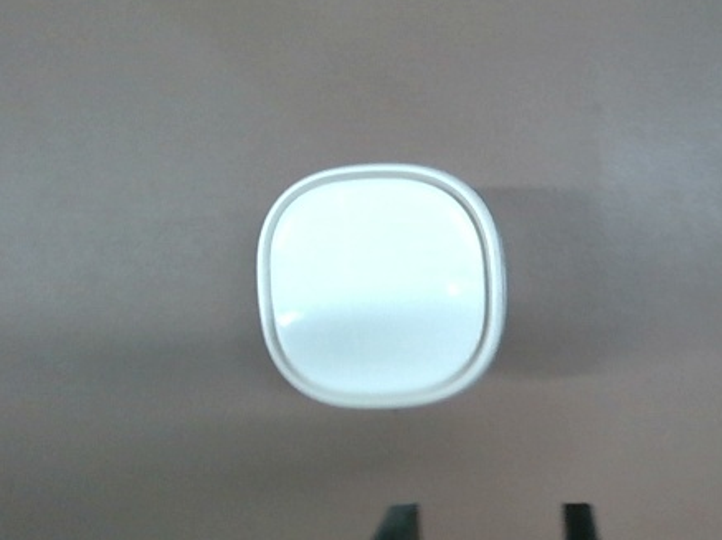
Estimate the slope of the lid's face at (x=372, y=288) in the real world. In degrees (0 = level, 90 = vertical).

2°

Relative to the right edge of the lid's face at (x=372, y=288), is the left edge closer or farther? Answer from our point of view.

Farther

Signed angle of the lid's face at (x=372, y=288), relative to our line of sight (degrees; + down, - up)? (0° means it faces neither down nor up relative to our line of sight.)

6

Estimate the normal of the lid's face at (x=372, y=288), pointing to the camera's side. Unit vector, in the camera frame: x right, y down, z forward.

[-0.28, 0.08, -0.96]

